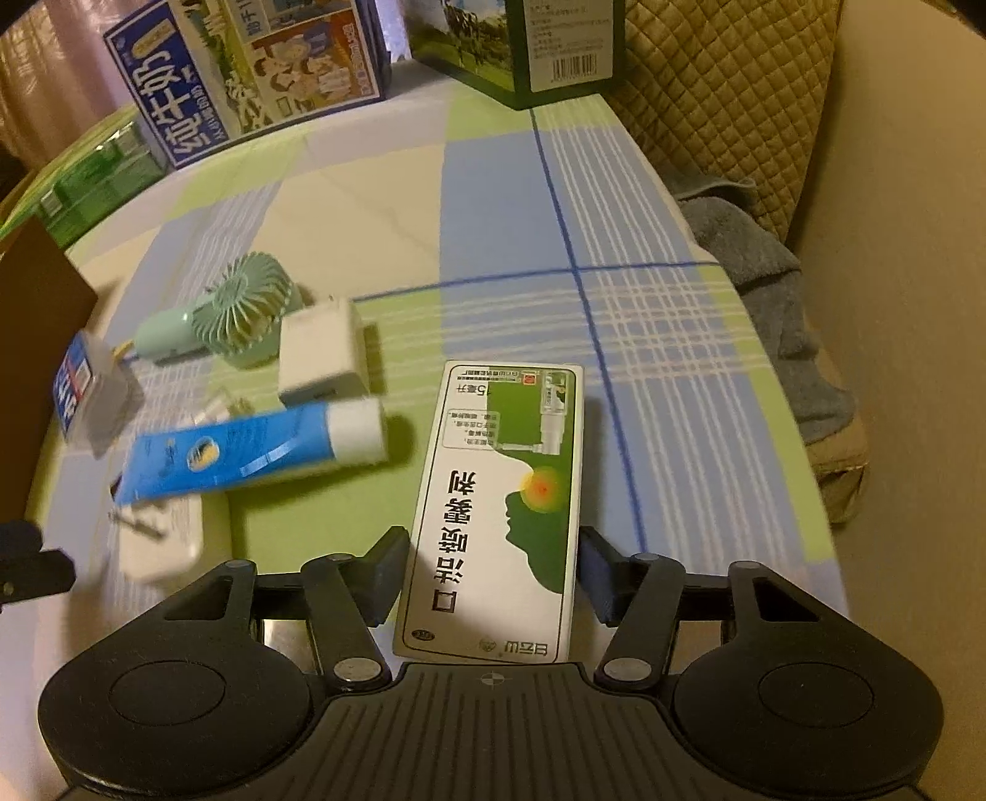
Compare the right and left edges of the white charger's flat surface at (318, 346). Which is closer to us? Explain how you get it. Normal (right, down, forward): (-0.10, -0.51, -0.85)
Result: right
